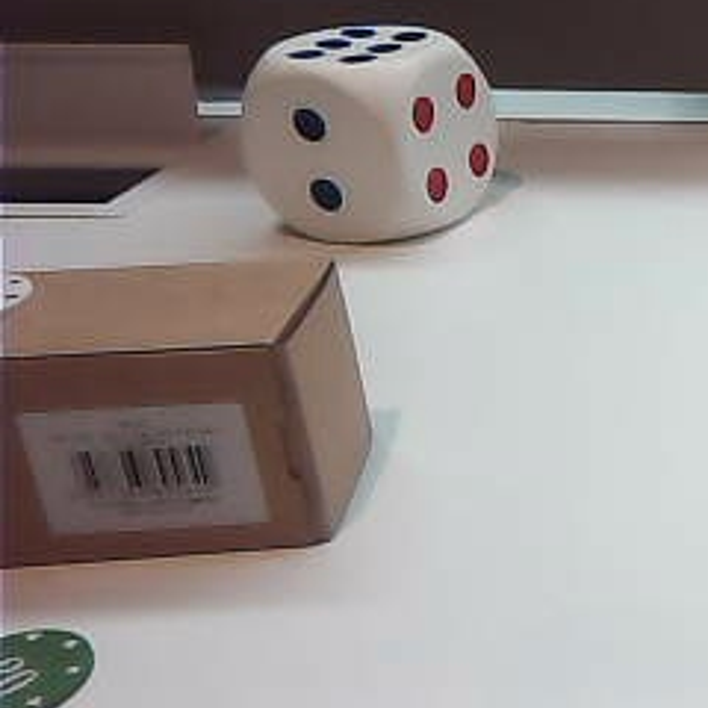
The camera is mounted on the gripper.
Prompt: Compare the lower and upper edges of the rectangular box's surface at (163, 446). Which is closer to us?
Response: The upper edge

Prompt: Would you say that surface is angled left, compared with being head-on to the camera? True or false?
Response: True

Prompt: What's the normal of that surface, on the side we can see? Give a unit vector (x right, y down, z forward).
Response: [-0.23, 0.41, -0.88]

